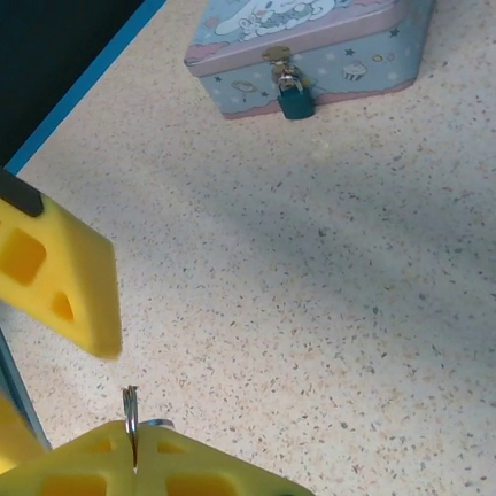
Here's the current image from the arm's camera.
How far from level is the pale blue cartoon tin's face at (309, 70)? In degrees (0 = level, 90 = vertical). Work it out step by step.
Normal (right, down, forward): x=-0.25, y=0.89, z=-0.37
Up: x=-0.40, y=-0.49, z=-0.77
Result: 87 degrees
